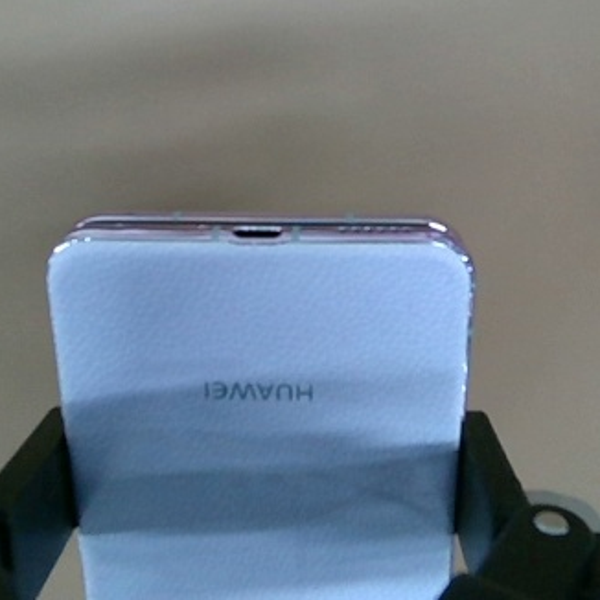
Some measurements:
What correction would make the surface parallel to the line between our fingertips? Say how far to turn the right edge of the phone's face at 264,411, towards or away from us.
0°
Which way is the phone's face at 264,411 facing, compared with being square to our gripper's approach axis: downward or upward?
downward
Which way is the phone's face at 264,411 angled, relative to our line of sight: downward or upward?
downward
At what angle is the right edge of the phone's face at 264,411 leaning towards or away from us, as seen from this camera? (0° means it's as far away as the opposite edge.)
4° towards us
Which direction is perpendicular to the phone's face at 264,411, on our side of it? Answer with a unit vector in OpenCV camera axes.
[-0.01, 0.43, -0.90]
